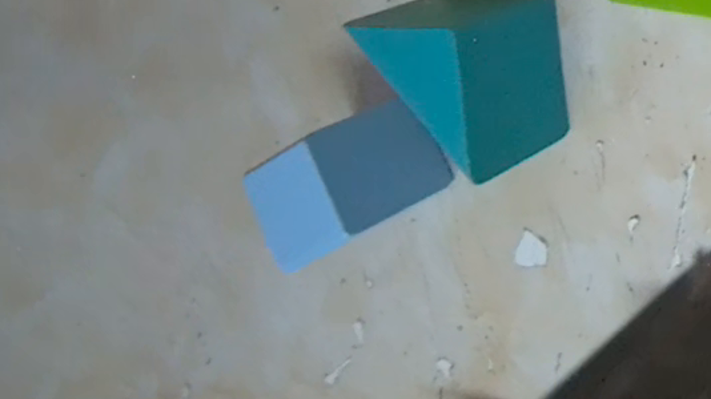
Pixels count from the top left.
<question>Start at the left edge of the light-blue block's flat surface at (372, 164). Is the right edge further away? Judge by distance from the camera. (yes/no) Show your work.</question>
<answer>Normal (right, down, forward): [0.45, -0.25, -0.86]
Result: Yes</answer>
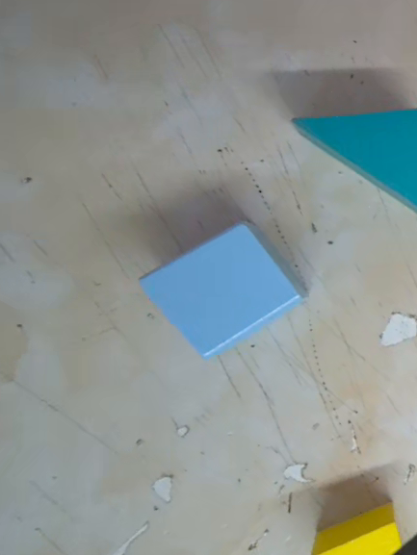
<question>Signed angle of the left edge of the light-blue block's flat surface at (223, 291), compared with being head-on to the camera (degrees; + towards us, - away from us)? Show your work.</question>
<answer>Normal (right, down, forward): [-0.16, 0.00, -0.99]
Result: -8</answer>
